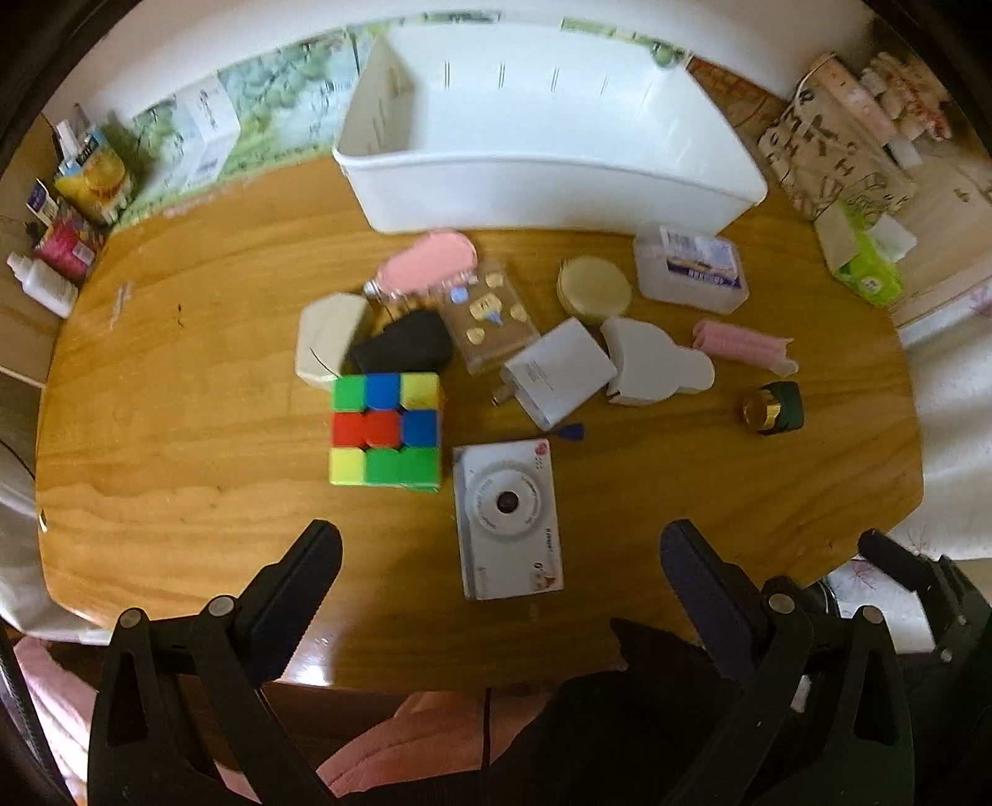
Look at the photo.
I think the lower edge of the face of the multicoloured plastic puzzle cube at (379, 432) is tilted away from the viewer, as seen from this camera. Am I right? Nope.
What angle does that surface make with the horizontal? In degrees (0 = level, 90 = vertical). 2°.
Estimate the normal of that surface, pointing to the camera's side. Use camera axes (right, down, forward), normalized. [0.07, -0.23, -0.97]
